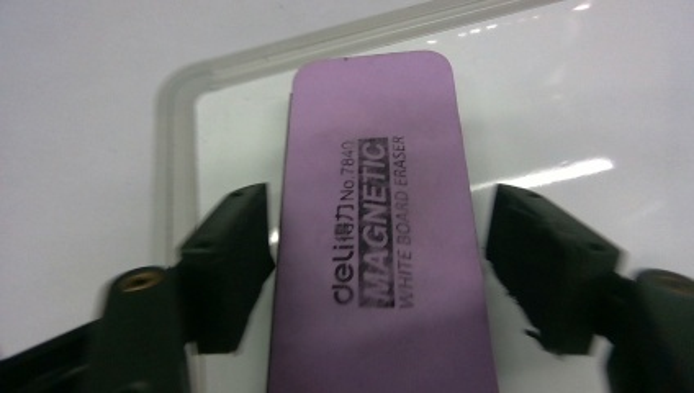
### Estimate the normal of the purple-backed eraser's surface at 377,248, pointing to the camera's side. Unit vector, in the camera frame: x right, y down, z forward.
x=-0.08, y=-0.32, z=-0.95

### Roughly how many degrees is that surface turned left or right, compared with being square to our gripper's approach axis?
left by 6°

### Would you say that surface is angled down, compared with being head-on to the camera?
no

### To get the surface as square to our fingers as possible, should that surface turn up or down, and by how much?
turn it down by 36°

